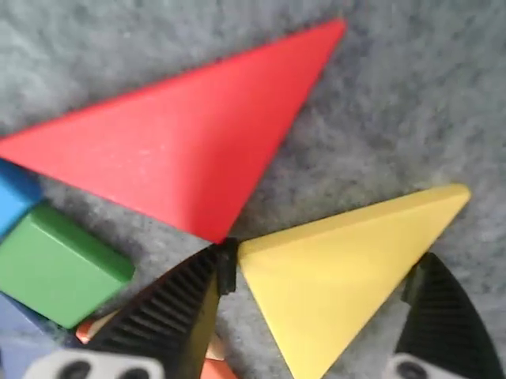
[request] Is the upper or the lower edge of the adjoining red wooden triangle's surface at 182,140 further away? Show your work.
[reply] Normal (right, down, forward): x=-0.03, y=0.45, z=-0.89
Result: Lower.
